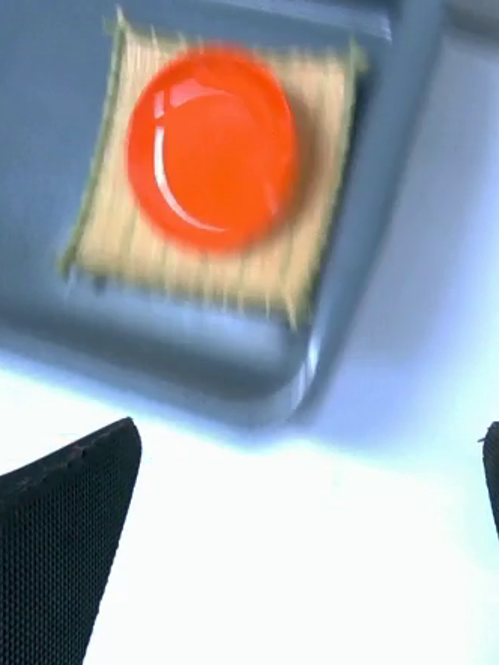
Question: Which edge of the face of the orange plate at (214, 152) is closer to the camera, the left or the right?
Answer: The right edge

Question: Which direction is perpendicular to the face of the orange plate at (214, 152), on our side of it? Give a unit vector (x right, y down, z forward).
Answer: (-0.32, -0.06, -0.94)

